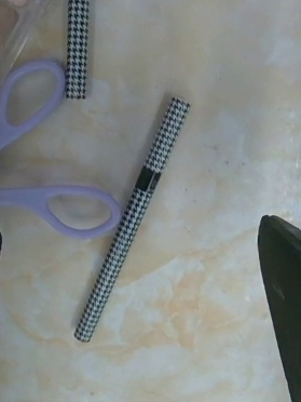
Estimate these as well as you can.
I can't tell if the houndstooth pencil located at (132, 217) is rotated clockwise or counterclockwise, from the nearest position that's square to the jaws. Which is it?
Clockwise.
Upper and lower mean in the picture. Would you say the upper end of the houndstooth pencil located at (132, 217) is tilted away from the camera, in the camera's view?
Nope.
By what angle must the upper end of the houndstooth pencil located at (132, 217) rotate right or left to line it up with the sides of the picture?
Turn it left by 23°.
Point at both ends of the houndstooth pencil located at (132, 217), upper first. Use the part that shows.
(181, 100) and (80, 341)
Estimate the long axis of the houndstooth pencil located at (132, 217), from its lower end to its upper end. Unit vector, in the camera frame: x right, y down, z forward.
(0.38, -0.90, -0.22)
